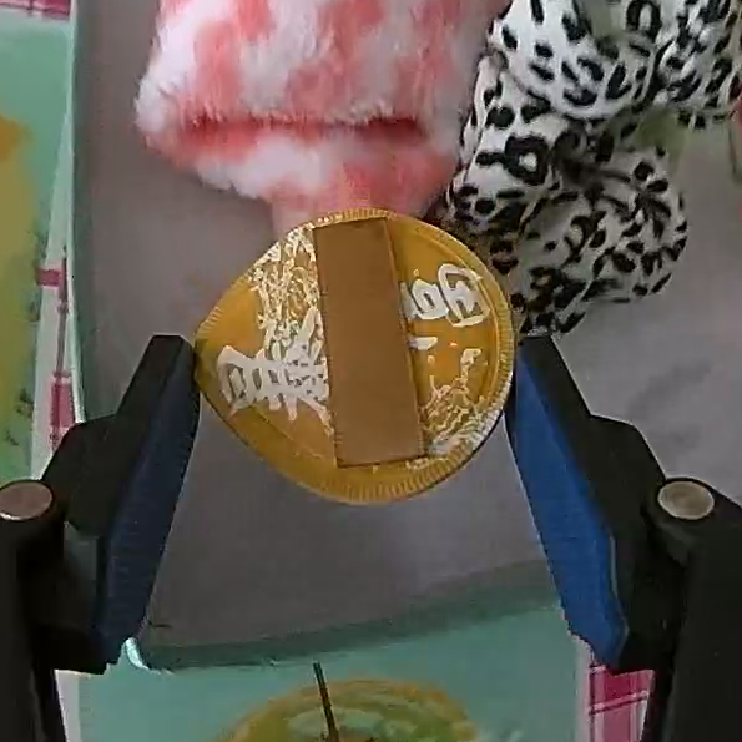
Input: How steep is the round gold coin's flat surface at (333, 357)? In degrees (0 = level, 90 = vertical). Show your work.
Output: Normal (right, down, forward): [-0.07, -0.21, -0.98]
Up: [0.32, -0.12, -0.94]
Result: 23°
